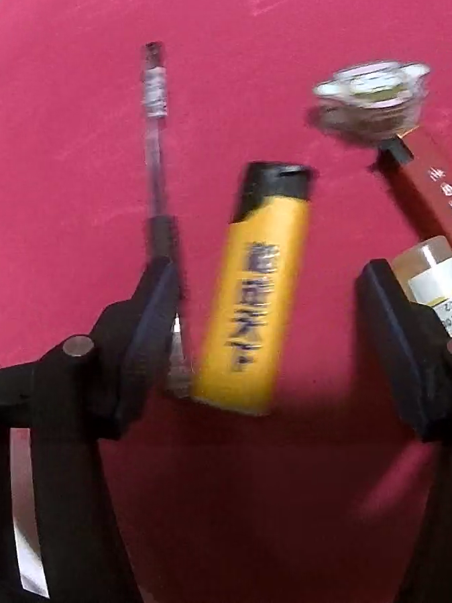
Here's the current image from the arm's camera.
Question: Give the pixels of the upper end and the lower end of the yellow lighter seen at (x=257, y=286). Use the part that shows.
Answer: (x=282, y=161) and (x=231, y=410)

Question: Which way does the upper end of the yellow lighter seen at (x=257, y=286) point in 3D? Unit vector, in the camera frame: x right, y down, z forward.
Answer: x=0.22, y=-0.97, z=0.07

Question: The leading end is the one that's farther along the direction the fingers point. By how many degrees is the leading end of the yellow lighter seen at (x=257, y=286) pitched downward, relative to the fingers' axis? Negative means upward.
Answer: -51

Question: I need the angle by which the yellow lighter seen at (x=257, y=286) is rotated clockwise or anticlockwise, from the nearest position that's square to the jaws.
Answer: 14° clockwise

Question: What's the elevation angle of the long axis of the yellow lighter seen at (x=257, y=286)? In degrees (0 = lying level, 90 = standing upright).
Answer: 0°

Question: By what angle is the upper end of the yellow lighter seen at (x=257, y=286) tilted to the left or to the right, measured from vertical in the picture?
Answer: 12° right

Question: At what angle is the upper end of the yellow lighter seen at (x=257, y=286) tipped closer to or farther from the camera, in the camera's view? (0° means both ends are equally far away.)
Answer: 8° farther

